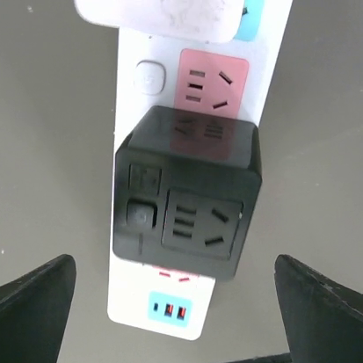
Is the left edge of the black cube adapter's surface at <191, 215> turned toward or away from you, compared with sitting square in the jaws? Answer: away from me
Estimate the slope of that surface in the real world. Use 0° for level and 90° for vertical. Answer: 2 degrees
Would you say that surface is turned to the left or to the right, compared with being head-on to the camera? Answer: to the left
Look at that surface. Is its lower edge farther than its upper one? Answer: yes
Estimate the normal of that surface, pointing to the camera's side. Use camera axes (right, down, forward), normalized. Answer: (-0.15, 0.43, -0.89)
